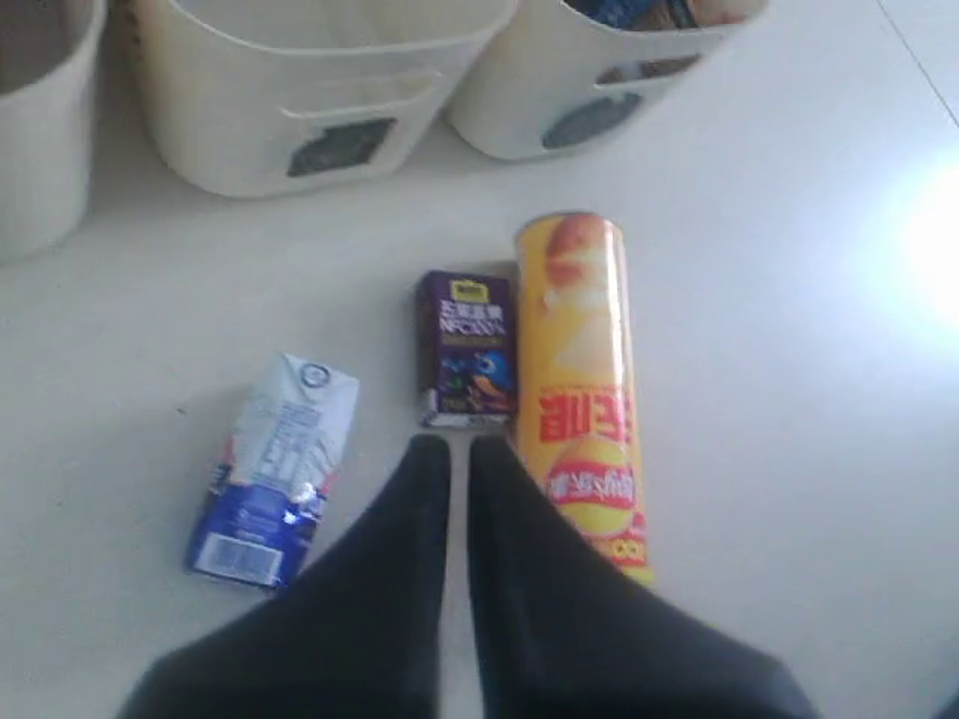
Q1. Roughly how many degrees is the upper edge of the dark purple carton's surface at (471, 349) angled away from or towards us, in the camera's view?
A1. Away by 21°

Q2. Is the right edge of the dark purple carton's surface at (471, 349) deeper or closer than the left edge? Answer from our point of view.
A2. Deeper

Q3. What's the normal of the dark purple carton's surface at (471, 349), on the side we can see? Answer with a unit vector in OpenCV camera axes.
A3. (0.35, -0.32, -0.88)

